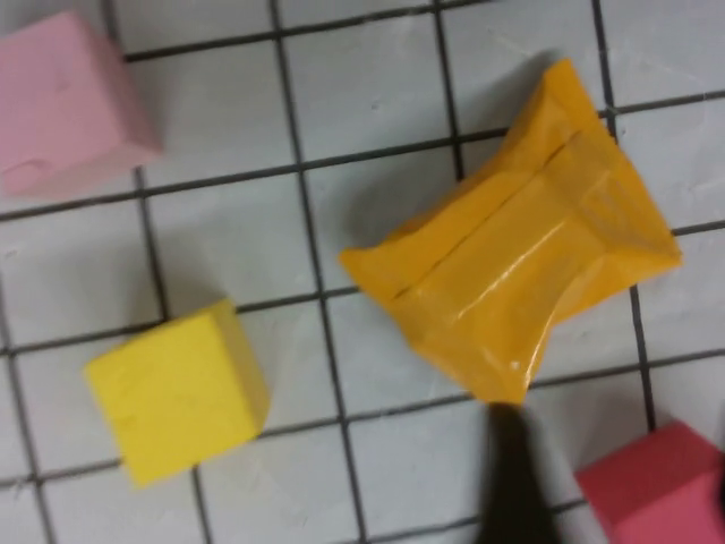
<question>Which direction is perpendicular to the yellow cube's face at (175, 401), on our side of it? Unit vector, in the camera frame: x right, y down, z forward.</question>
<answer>(0.03, 0.05, -1.00)</answer>
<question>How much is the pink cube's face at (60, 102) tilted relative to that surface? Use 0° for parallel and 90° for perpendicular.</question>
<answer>1°</answer>
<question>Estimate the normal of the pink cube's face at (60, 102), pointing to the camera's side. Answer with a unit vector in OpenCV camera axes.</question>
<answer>(0.02, 0.05, -1.00)</answer>
